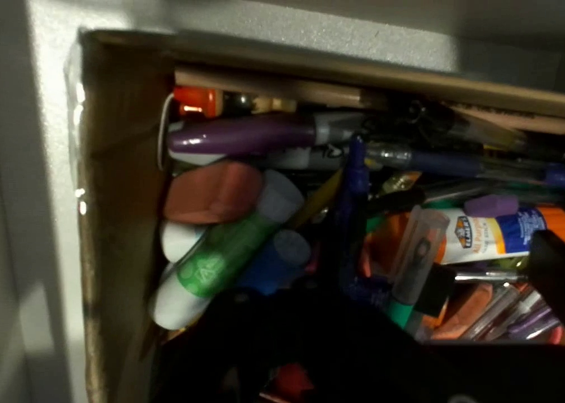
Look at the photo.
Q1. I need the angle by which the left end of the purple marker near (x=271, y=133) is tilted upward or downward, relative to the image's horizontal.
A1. 6° down.

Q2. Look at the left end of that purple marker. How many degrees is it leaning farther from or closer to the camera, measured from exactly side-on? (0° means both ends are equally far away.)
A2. 3° closer.

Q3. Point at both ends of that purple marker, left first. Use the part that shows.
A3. (x=167, y=144) and (x=365, y=124)

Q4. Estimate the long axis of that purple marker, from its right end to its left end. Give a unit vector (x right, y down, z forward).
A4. x=-0.99, y=0.14, z=-0.05

